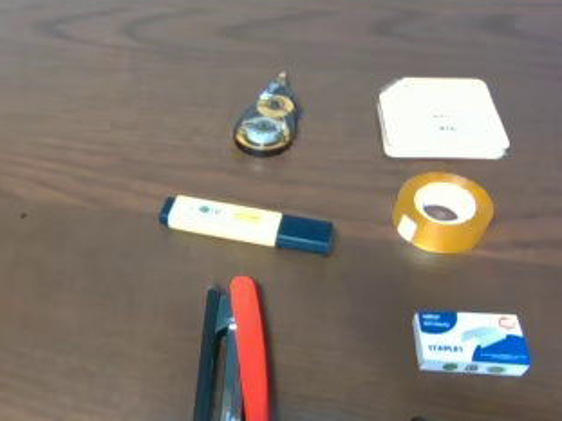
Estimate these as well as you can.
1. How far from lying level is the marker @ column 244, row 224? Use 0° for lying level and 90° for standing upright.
2°
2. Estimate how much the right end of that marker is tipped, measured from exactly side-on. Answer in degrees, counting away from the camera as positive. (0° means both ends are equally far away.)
-10
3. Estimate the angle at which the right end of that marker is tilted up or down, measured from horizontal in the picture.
10° down
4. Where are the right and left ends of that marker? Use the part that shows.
column 332, row 240 and column 161, row 209
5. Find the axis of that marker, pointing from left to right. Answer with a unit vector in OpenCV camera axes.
[0.98, 0.18, -0.12]
